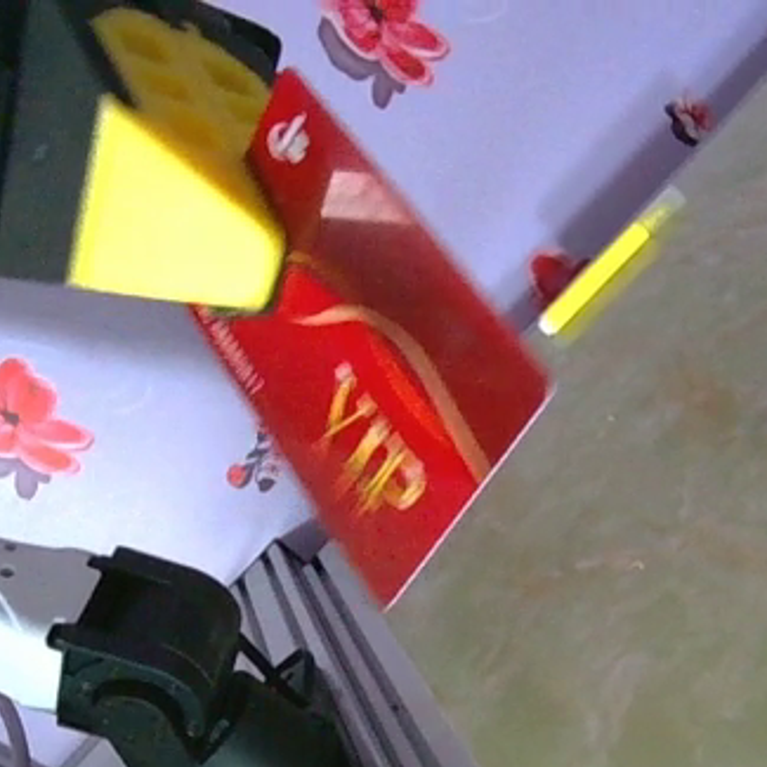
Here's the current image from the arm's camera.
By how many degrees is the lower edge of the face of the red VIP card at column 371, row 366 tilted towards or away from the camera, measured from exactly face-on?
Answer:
5° towards
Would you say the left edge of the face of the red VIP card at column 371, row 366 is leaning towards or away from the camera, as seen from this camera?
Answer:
away
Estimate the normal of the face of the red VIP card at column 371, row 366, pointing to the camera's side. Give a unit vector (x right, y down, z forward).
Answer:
x=-0.72, y=-0.04, z=-0.70
